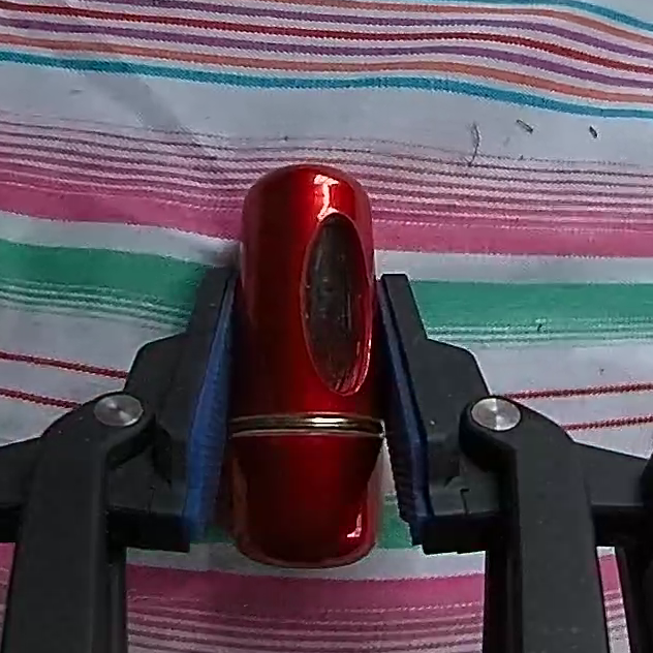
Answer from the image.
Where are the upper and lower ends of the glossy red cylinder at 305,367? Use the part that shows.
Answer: 311,164 and 299,567
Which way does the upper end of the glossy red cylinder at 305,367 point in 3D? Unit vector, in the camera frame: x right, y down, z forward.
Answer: (0.02, -0.99, 0.16)
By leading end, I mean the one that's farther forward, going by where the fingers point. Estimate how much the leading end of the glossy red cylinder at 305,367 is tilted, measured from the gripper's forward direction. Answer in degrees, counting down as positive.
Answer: -48
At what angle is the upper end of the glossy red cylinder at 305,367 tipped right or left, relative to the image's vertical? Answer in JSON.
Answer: {"direction": "right", "degrees": 2}
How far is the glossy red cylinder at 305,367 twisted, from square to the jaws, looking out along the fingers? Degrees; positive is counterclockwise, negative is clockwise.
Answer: -2
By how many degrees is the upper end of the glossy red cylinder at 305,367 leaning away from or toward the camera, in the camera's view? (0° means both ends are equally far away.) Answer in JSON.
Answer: {"direction": "away", "degrees": 6}
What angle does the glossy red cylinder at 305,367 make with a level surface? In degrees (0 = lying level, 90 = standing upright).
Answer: 1 degree
